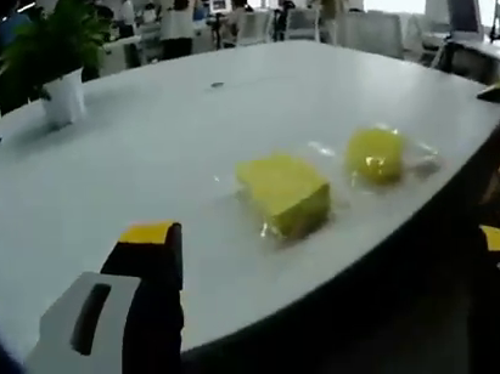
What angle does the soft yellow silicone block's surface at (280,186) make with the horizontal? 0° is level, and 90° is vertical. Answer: 2°
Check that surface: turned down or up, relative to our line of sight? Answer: up
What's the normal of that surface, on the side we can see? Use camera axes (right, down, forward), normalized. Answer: x=-0.12, y=-0.73, z=-0.67
